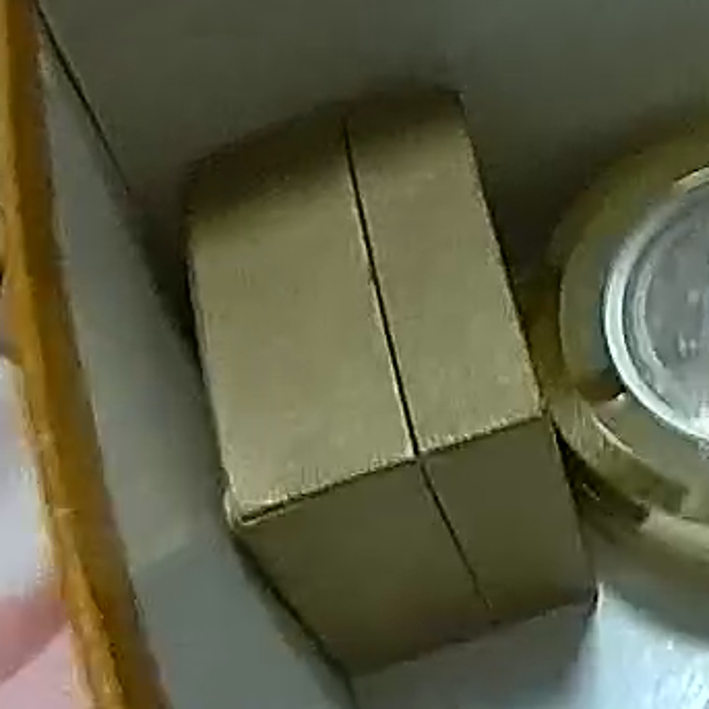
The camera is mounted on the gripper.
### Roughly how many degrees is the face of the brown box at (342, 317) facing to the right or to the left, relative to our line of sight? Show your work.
Normal (right, down, forward): (-0.22, -0.50, -0.84)
Result: To the left by 15 degrees.

